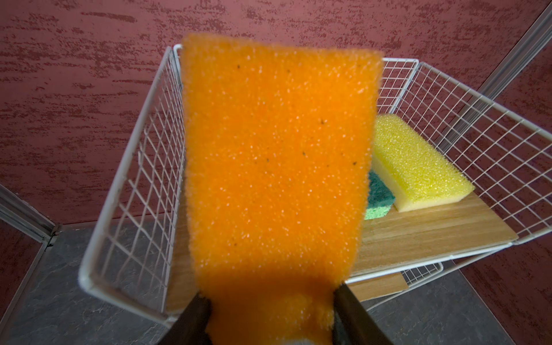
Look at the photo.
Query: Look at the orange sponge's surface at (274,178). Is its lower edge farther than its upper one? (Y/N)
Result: Y
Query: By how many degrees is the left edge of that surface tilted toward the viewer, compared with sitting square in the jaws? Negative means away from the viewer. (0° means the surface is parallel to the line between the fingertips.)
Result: 4
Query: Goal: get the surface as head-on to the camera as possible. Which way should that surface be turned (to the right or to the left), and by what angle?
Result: turn it left by 5 deg
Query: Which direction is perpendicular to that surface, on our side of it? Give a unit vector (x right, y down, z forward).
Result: [0.09, 0.18, -0.98]
